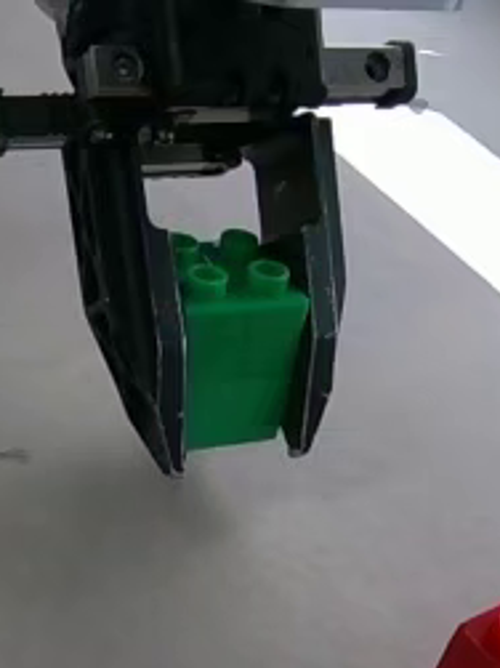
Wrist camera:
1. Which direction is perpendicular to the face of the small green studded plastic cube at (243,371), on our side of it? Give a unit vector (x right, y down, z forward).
[0.27, 0.39, -0.88]
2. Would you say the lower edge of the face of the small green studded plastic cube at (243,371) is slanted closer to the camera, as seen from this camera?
no
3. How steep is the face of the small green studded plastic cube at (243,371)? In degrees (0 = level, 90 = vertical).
76 degrees
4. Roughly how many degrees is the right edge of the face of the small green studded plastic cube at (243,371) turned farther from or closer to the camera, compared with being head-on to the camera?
17 degrees farther
